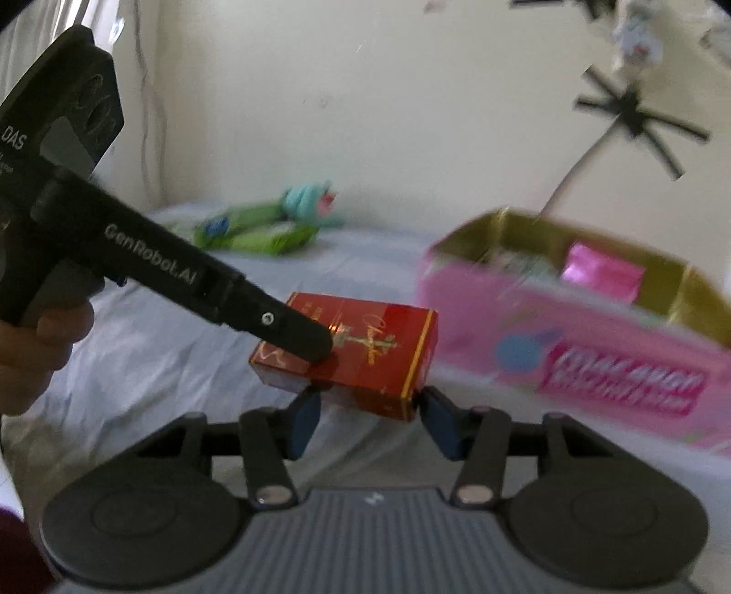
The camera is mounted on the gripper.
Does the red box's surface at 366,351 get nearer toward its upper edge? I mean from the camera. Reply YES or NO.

NO

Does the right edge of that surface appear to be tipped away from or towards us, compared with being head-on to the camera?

Towards

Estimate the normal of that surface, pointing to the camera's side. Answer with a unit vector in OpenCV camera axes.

(-0.21, -0.67, -0.71)

